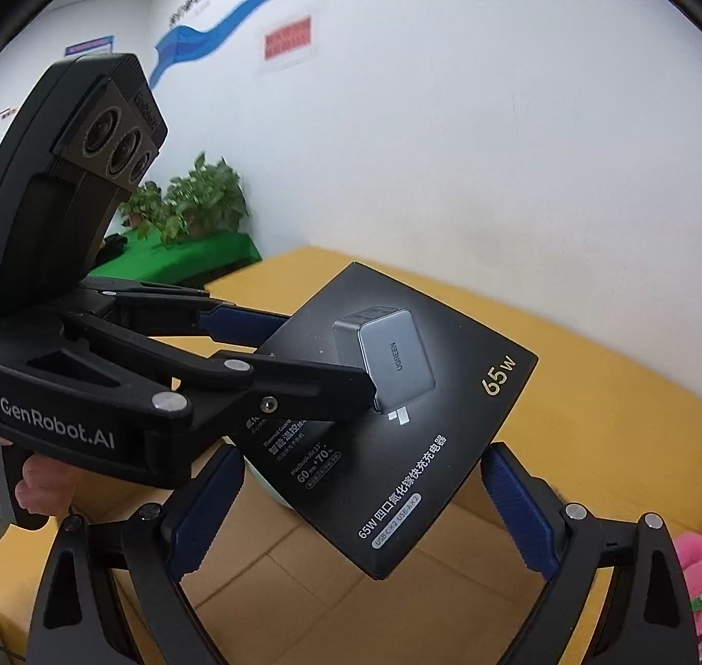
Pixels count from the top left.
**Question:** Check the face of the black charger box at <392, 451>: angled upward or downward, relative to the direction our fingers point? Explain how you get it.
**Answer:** Normal (right, down, forward): (-0.05, -0.57, -0.82)
Fingers: (0.03, -0.18, 0.98)
Result: upward

